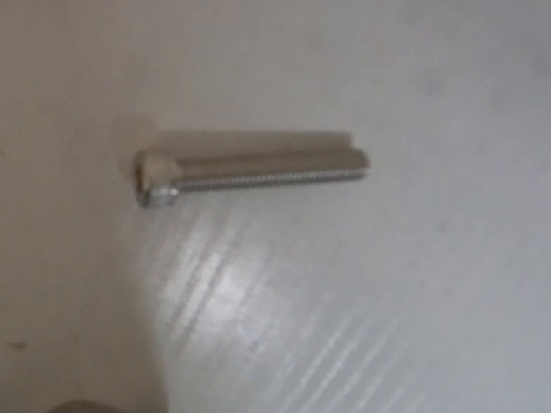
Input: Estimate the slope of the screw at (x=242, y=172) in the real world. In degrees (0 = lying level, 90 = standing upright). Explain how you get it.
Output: Ends: right (x=368, y=161); left (x=135, y=181)
Axis, left to right (right, down, forward): [0.89, -0.09, 0.45]
Up: [0.39, 0.42, -0.82]
Result: 3°
